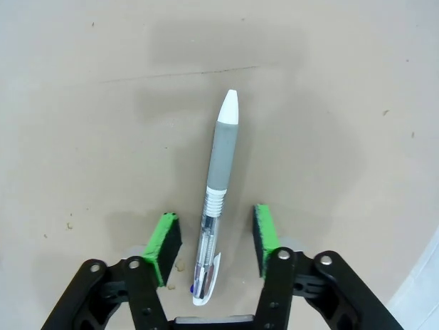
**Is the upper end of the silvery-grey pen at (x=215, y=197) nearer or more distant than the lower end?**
nearer

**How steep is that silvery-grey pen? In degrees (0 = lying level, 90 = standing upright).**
1 degree

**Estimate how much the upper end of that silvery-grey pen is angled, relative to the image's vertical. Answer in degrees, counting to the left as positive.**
-8

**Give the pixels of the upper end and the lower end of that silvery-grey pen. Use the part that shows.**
(x=230, y=89) and (x=199, y=305)

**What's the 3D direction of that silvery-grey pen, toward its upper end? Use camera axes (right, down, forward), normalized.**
[0.13, -0.93, -0.33]

